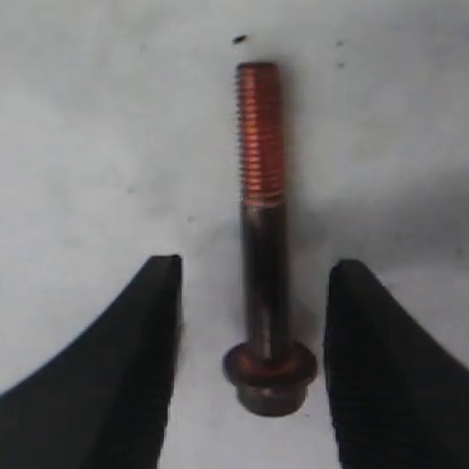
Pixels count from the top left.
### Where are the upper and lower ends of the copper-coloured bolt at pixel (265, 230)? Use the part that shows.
(259, 61) and (271, 416)

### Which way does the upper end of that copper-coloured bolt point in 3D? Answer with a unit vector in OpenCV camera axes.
(-0.04, -0.97, -0.25)

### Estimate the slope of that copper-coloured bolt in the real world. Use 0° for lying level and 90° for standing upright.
6 degrees.

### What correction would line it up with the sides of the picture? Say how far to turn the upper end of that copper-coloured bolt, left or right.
Turn it 2 degrees right.

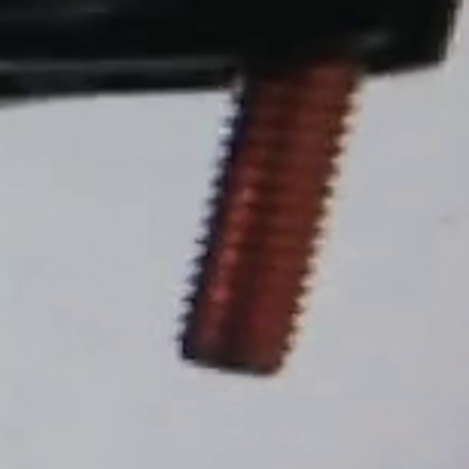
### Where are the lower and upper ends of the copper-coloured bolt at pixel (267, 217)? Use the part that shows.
(234, 370) and (302, 54)

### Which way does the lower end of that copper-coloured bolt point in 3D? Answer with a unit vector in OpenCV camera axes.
(-0.17, 0.96, 0.24)

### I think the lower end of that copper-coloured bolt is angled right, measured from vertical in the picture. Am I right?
No.

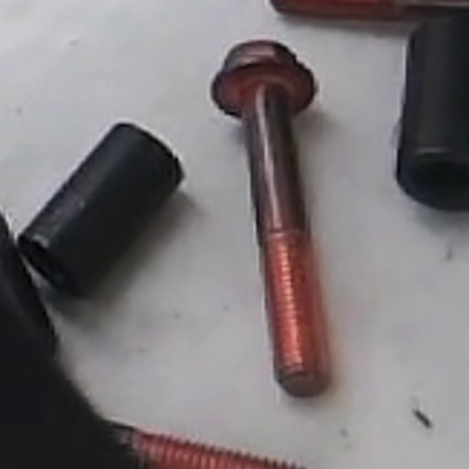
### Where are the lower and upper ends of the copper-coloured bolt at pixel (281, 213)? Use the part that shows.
(308, 395) and (255, 41)

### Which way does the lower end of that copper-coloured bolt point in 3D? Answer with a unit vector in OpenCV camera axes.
(0.07, 0.82, -0.57)

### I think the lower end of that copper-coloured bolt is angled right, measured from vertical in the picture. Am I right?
Yes.

